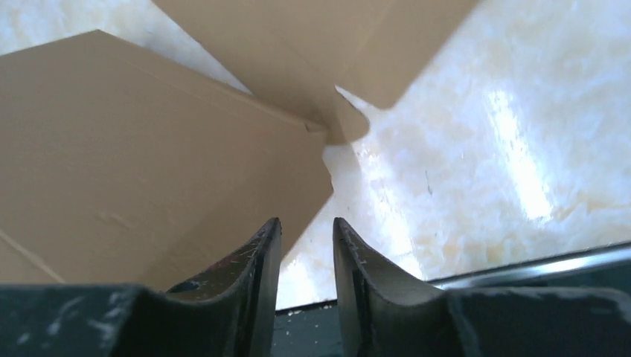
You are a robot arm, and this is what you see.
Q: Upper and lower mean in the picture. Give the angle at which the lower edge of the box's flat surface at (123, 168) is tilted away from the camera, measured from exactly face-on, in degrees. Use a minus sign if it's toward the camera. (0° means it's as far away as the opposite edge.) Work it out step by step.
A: Normal (right, down, forward): [0.19, -0.65, -0.73]
Result: -44
